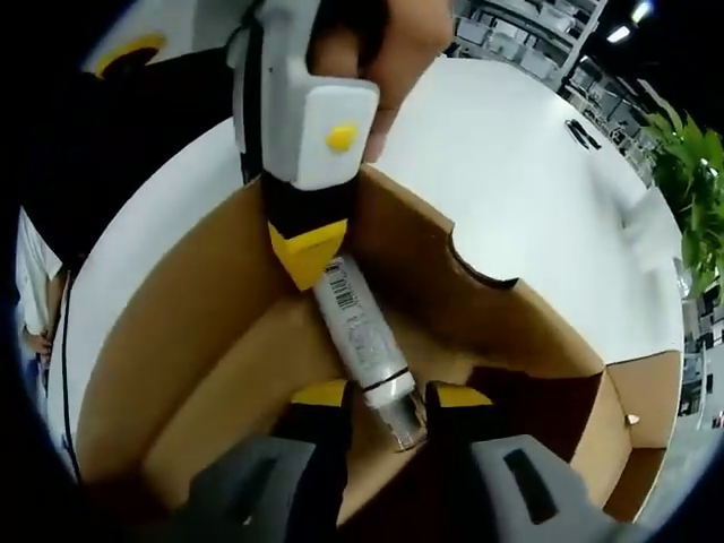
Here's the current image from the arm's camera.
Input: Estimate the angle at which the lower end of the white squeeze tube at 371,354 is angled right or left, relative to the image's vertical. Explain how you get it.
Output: Ends: lower 415,446; upper 332,258
Result: 24 degrees right
